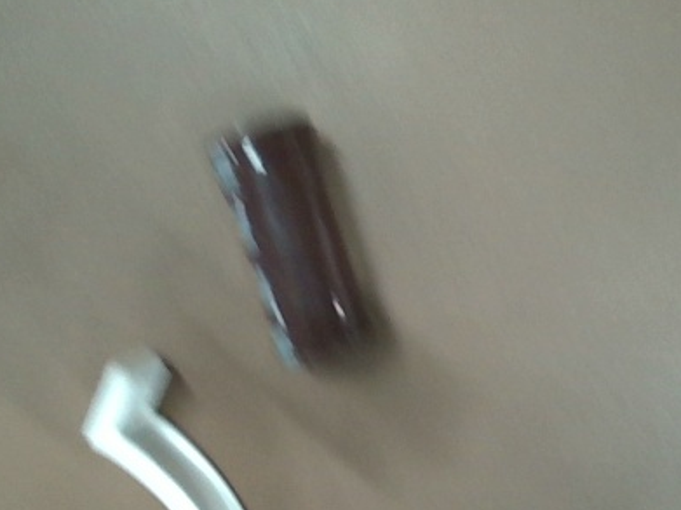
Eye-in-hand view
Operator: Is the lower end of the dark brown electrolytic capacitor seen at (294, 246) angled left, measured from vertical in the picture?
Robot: No
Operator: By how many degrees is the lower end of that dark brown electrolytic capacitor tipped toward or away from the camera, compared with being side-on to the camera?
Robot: Toward by 5°
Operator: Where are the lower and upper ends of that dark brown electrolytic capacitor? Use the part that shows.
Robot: (333, 357) and (253, 127)
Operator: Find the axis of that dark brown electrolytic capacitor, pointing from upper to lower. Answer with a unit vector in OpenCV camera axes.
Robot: (0.33, 0.94, -0.04)
